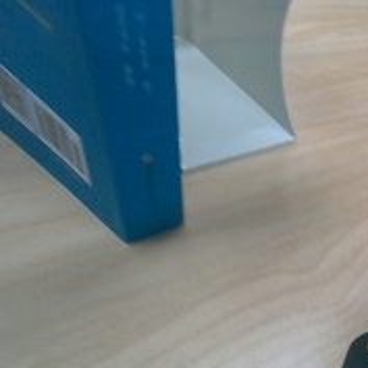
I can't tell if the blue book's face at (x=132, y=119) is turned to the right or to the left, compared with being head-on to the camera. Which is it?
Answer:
Right.
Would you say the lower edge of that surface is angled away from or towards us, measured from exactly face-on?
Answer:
Away.
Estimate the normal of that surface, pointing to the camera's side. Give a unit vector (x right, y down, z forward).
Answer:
[0.43, 0.60, -0.67]
